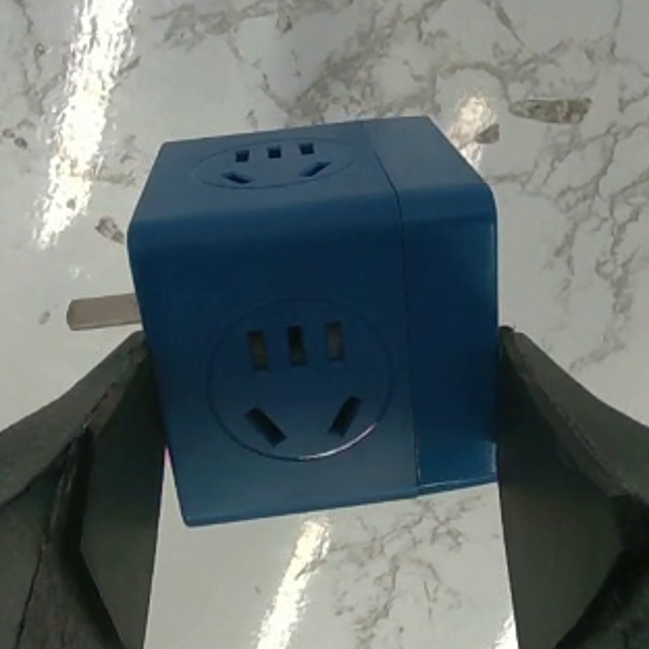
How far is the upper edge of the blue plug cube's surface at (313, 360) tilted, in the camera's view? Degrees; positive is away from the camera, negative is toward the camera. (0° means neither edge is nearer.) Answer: -27
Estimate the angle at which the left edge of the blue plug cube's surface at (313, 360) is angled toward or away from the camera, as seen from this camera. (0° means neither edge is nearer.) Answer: Toward by 4°
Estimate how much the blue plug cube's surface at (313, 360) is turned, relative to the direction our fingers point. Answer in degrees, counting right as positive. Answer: 6
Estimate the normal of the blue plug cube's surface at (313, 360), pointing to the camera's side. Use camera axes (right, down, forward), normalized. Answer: x=0.07, y=0.41, z=-0.91
